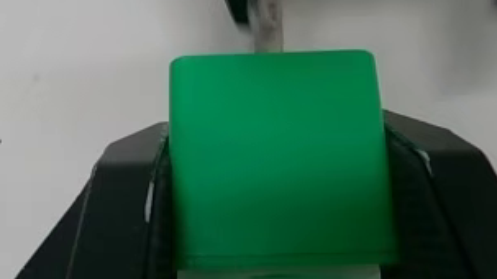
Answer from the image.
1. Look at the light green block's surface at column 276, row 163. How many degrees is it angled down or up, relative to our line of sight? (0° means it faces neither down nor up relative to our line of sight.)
up by 14°
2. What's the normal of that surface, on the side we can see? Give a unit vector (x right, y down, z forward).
[-0.01, -0.28, -0.96]
